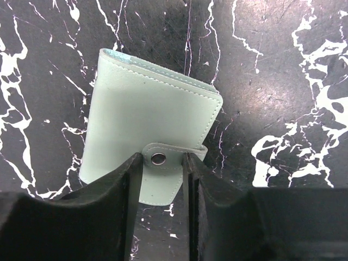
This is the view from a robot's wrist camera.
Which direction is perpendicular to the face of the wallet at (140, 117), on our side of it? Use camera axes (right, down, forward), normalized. (-0.09, 0.50, -0.86)
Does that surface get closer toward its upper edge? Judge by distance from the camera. Yes
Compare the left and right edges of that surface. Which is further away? Left
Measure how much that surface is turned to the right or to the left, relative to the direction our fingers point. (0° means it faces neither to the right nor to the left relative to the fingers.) 7° left
